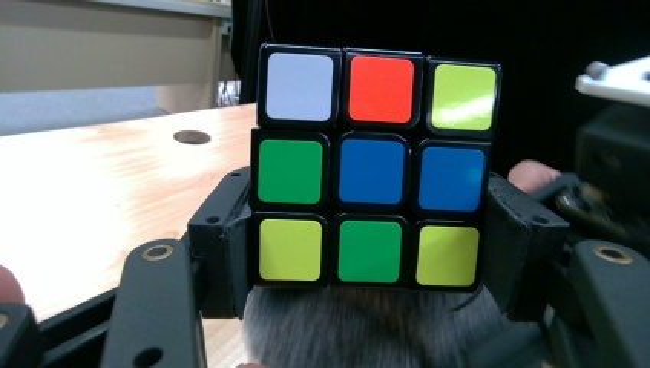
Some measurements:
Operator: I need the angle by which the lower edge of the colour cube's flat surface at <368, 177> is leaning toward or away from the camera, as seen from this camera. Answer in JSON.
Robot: {"direction": "away", "degrees": 4}
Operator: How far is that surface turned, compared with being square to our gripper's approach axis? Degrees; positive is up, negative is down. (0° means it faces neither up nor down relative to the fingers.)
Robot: 13
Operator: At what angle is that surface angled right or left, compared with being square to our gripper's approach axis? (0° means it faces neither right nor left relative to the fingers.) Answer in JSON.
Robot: {"direction": "right", "degrees": 1}
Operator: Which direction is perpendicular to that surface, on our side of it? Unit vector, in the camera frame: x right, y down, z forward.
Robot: [0.01, 0.09, -1.00]
